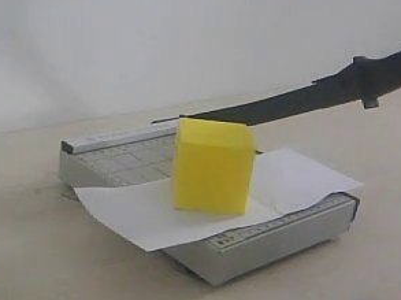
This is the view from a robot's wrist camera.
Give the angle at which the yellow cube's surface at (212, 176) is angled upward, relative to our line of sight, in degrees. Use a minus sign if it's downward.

-25

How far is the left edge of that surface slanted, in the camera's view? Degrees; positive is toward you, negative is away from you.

5

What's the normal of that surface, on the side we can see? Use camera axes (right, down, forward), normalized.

[0.07, 0.38, -0.92]

